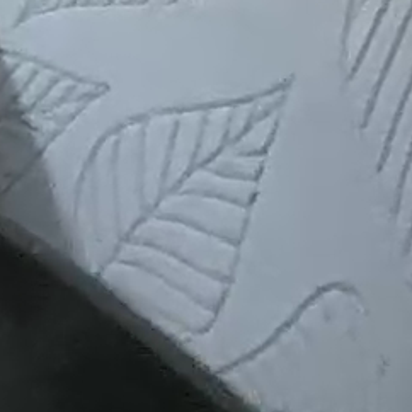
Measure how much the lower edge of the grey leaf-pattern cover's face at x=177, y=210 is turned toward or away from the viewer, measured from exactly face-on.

6 degrees toward the viewer

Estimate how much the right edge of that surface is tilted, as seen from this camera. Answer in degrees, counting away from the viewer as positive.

-28

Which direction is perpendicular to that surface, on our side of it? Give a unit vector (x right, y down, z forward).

(-0.44, -0.10, -0.89)

